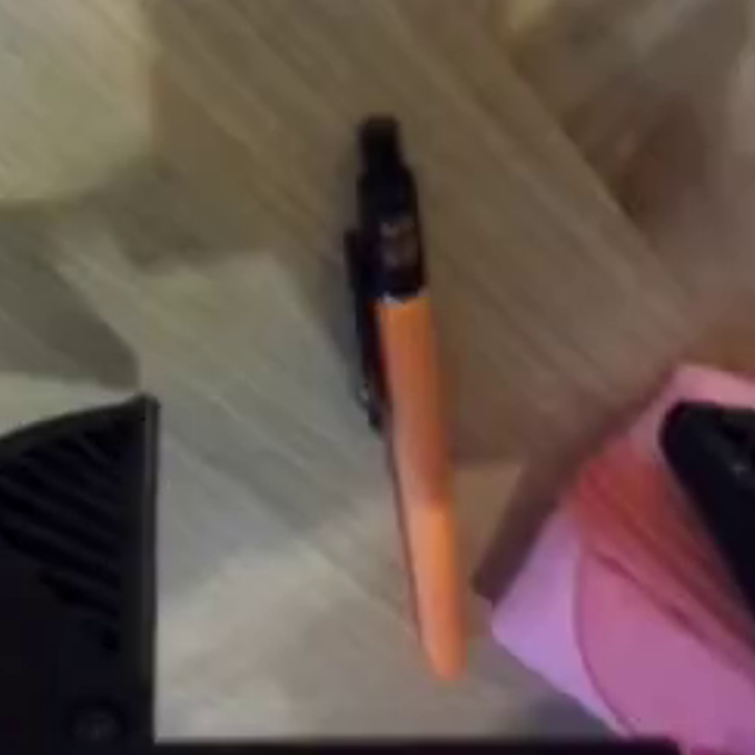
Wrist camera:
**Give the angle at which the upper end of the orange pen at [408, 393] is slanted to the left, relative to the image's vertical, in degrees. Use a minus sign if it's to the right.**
8

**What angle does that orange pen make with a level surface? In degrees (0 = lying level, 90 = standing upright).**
1°.

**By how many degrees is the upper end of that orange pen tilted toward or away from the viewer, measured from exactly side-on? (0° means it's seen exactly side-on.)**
44° toward the viewer.

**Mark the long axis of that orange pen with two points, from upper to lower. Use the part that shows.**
[368, 119] and [449, 676]

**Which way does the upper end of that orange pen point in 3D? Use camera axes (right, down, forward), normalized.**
(-0.12, -0.76, -0.64)

